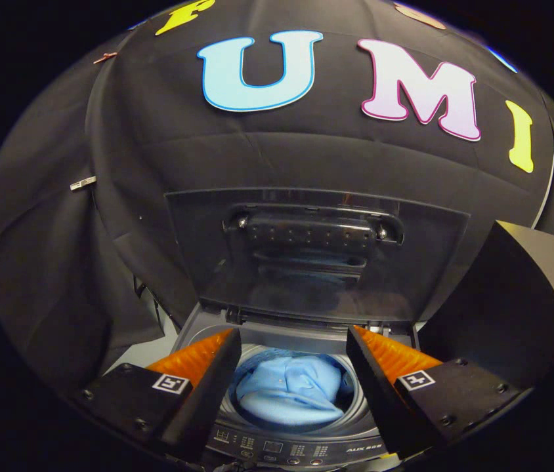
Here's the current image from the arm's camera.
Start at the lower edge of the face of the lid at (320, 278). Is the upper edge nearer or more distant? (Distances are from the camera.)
Nearer
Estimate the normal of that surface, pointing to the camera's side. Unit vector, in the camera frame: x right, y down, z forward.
x=-0.17, y=0.53, z=-0.83
